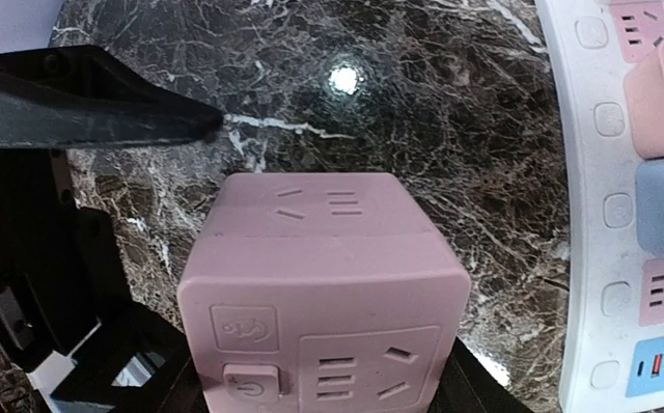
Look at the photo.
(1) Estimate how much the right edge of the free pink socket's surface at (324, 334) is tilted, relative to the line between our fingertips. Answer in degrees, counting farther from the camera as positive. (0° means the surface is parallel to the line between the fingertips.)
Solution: 6
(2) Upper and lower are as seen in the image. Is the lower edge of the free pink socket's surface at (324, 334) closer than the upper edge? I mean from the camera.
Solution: no
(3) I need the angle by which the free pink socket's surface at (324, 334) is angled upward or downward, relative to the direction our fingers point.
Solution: 10 degrees up
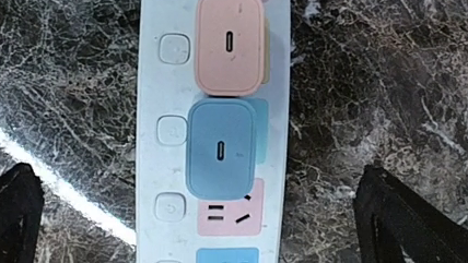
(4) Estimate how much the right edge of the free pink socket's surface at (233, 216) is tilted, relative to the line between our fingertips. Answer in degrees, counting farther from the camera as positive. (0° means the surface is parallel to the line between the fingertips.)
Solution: 1
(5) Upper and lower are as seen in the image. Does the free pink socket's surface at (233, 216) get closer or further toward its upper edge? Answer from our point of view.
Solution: closer
